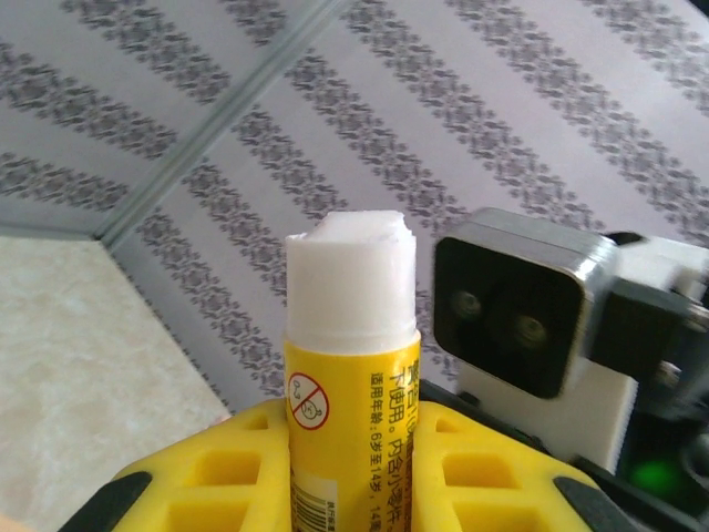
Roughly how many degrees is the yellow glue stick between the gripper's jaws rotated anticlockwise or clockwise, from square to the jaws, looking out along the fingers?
anticlockwise by 2 deg

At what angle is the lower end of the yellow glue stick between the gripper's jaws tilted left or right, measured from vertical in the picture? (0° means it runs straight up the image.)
right by 1 deg

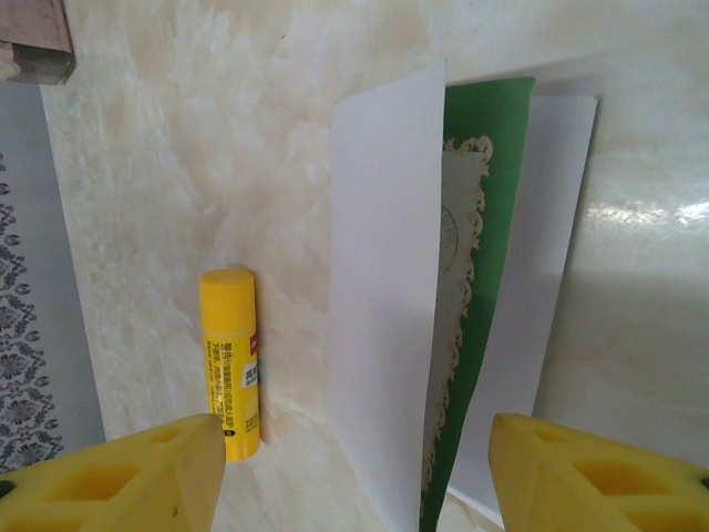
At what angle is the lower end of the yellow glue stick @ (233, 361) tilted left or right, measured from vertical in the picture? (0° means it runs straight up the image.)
right by 5 deg

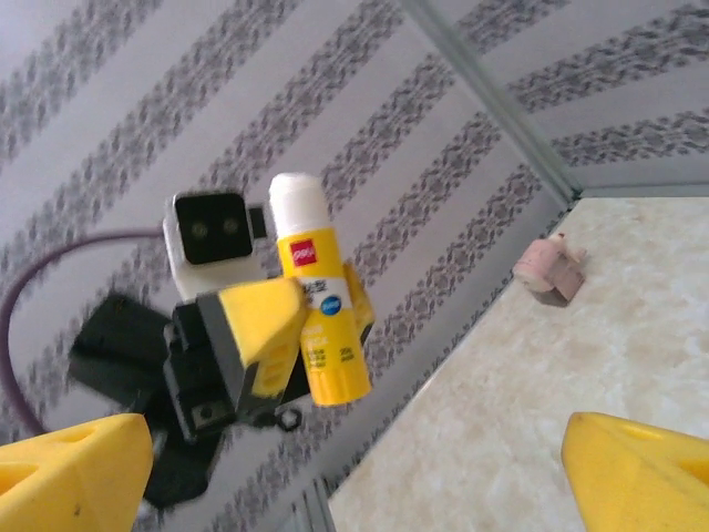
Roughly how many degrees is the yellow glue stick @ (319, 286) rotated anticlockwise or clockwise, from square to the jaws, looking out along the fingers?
anticlockwise by 14 deg

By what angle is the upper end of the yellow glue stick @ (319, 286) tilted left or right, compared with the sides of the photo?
left by 12 deg

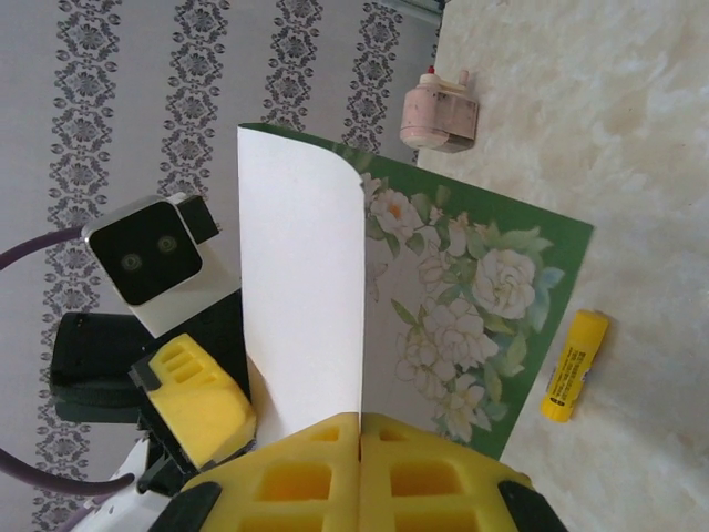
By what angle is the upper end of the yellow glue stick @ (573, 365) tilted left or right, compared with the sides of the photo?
right by 22 deg

